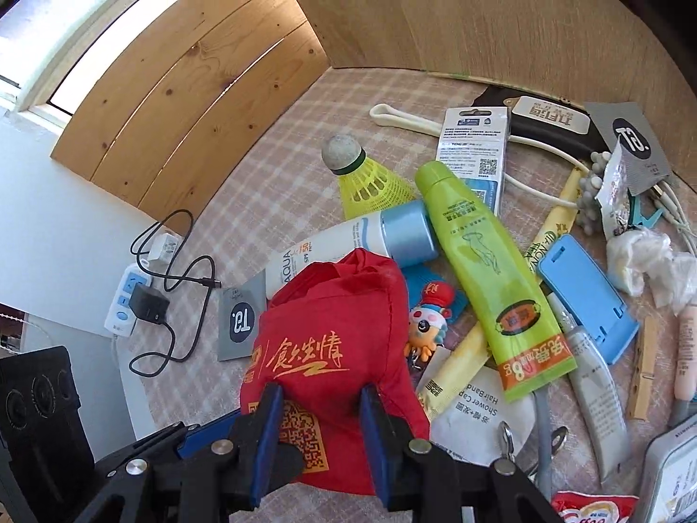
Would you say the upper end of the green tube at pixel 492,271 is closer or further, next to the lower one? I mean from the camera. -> further
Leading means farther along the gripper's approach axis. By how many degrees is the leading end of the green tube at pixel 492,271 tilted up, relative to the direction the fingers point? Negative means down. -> 55
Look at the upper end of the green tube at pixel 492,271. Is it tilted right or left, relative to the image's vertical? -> left
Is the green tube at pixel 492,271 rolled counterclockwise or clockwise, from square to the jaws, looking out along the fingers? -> counterclockwise
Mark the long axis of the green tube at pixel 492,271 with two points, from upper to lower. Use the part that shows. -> 425,163 and 540,388
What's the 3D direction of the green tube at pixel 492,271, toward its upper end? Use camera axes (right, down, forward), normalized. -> [-0.32, -0.82, 0.47]
